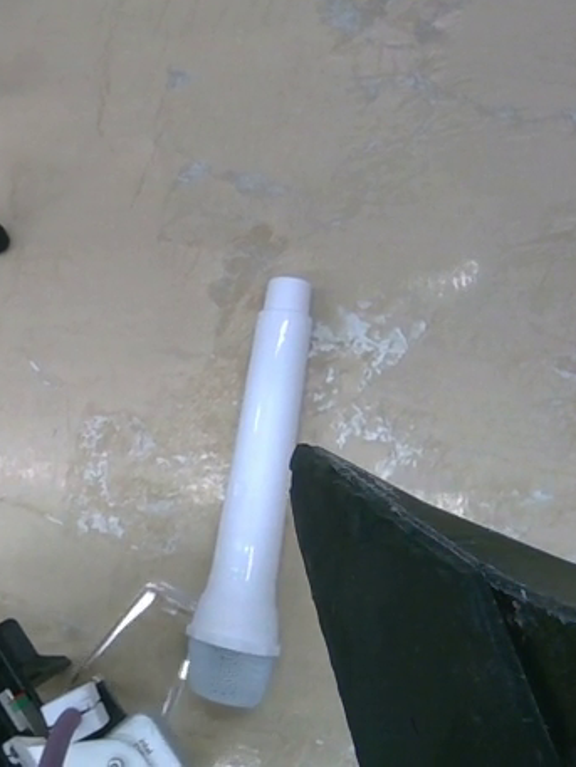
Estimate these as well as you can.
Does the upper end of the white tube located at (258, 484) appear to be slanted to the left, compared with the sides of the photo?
No
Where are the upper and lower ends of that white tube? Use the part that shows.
(291, 277) and (222, 703)
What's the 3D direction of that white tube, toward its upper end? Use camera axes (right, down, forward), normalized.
x=0.15, y=-0.95, z=0.26
